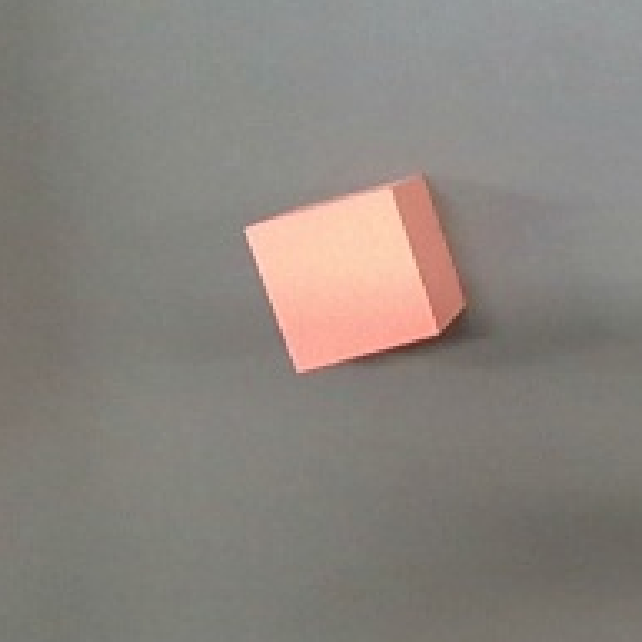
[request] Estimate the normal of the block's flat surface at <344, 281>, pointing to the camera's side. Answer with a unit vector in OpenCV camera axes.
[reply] [-0.26, 0.19, -0.95]
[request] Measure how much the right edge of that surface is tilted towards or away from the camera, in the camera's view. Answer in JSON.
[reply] {"direction": "towards", "degrees": 14}
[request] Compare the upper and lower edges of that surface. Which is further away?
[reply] The lower edge.
